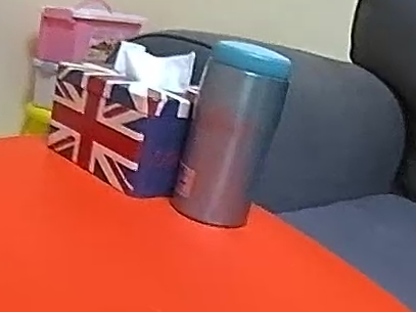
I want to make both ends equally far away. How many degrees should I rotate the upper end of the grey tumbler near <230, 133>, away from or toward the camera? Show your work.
Ends: upper <252, 44>; lower <207, 223>
Axis, lower to upper (right, down, forward): (0.22, -0.95, -0.24)
Result: turn it away from the camera by 11 deg
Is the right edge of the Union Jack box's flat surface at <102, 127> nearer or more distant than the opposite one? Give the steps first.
Normal (right, down, forward): (-0.75, -0.01, -0.66)
Result: nearer
